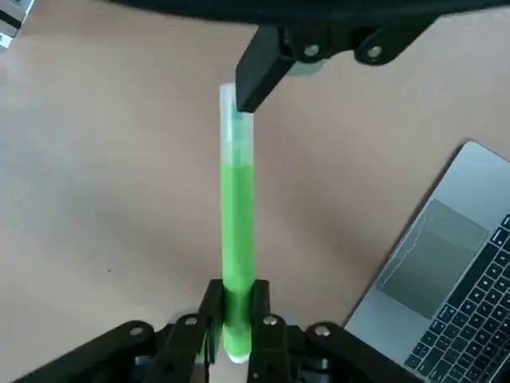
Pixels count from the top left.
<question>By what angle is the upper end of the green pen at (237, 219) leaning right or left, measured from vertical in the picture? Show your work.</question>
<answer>Ends: upper (237, 84); lower (237, 362)
Result: 0 deg.</answer>
